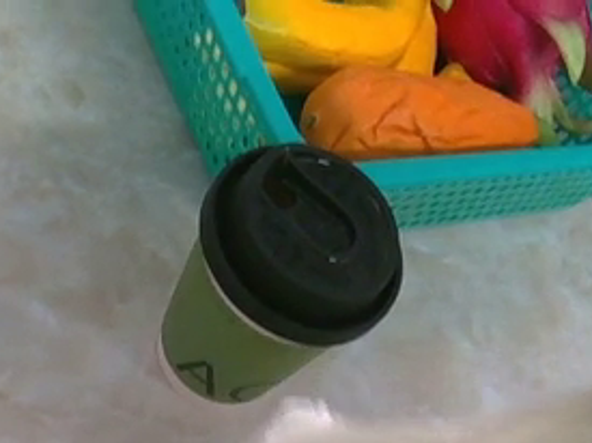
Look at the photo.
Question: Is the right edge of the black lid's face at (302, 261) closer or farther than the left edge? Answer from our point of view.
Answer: Farther.

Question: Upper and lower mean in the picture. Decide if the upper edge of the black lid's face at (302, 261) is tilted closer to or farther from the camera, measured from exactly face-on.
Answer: Farther.

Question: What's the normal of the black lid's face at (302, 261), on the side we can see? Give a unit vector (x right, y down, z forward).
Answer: [0.42, -0.52, -0.74]

